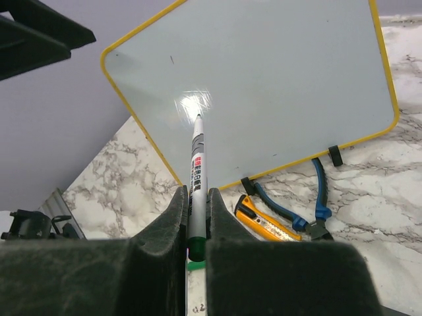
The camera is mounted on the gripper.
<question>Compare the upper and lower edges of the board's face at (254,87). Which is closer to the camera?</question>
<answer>the upper edge</answer>
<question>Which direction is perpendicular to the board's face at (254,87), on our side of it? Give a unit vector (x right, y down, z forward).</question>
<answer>(-0.16, 0.48, -0.86)</answer>
